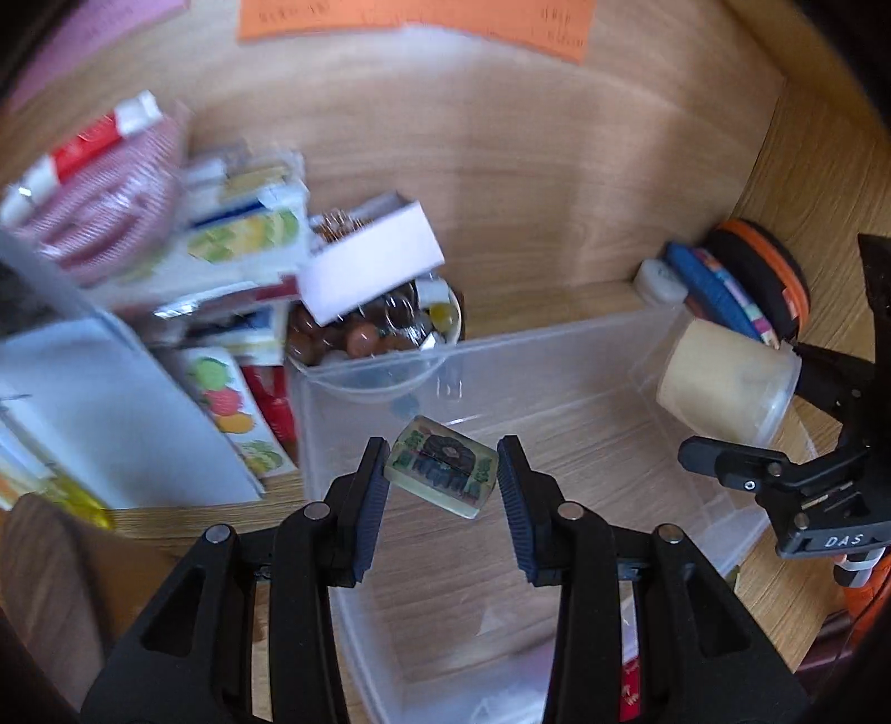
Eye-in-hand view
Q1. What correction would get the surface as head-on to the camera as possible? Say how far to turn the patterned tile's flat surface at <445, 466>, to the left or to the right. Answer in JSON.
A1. {"turn": "left", "degrees": 15}

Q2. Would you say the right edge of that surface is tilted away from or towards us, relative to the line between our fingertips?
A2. away

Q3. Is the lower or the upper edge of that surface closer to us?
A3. lower

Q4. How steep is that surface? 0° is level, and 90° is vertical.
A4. 10 degrees

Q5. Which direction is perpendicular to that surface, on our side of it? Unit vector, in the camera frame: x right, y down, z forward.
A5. x=0.23, y=-0.69, z=-0.69

